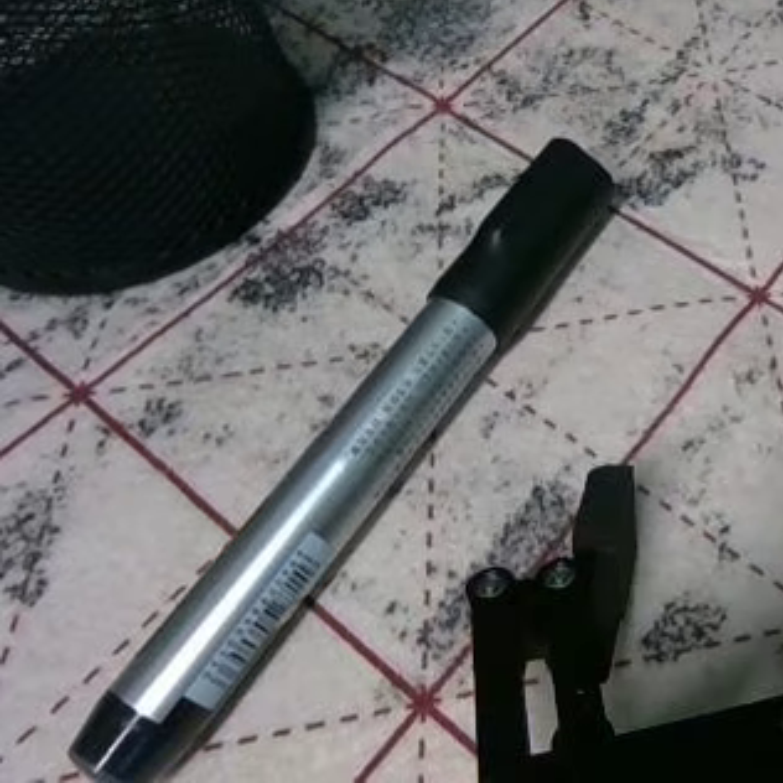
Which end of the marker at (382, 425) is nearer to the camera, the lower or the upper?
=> Lower
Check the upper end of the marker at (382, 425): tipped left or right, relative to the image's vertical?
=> Right
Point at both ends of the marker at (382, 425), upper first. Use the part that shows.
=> (593, 159) and (100, 782)
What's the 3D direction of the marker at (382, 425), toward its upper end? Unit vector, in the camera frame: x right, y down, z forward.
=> [0.58, -0.78, 0.23]
